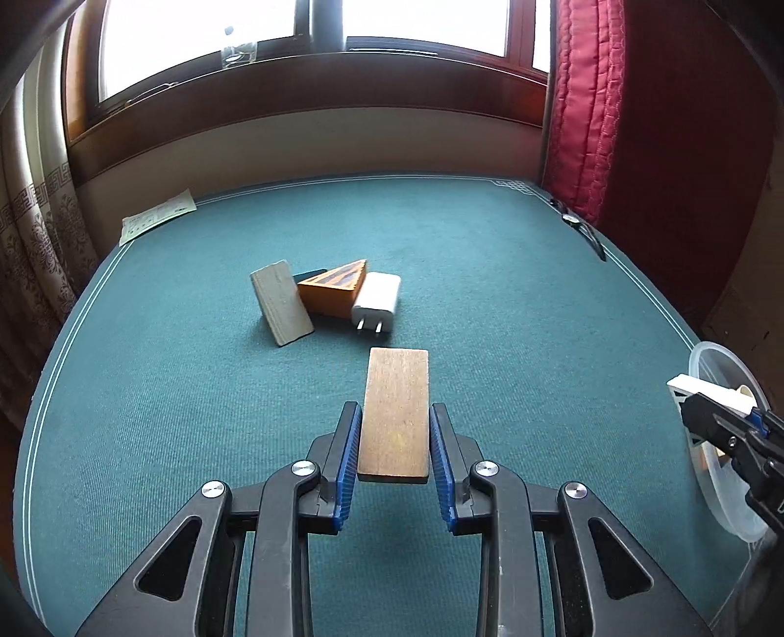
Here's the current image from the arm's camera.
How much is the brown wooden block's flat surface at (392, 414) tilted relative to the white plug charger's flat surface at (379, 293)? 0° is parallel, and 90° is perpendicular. 5 degrees
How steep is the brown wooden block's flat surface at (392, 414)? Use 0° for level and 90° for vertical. 2 degrees
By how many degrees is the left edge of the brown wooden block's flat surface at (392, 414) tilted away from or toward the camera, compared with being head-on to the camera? 1 degree toward
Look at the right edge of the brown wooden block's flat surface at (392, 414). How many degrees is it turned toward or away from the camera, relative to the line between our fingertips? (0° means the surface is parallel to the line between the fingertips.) 0 degrees
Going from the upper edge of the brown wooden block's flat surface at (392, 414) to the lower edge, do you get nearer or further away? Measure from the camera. nearer
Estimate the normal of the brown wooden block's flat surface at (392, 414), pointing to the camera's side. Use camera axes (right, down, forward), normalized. [0.01, -0.70, -0.71]
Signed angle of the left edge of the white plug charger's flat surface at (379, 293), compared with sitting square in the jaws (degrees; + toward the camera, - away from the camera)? 5
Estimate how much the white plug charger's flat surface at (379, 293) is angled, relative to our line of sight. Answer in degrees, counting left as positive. -6
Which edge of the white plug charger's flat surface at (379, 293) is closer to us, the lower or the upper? lower
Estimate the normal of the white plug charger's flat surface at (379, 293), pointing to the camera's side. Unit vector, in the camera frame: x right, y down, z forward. [0.09, -0.72, -0.68]
